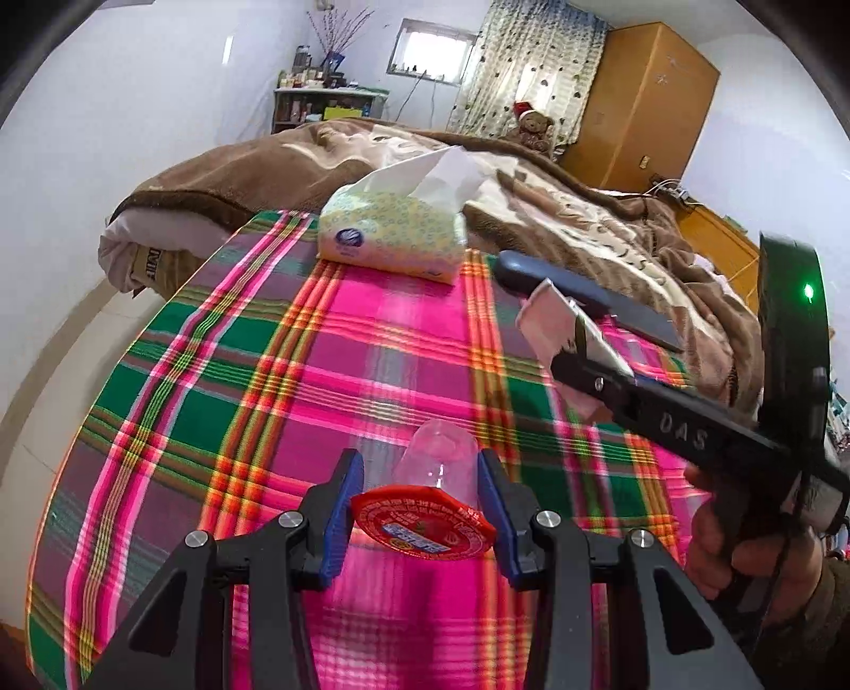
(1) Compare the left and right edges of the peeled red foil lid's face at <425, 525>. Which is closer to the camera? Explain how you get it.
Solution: Normal (right, down, forward): x=-0.22, y=0.43, z=-0.88
Result: Right
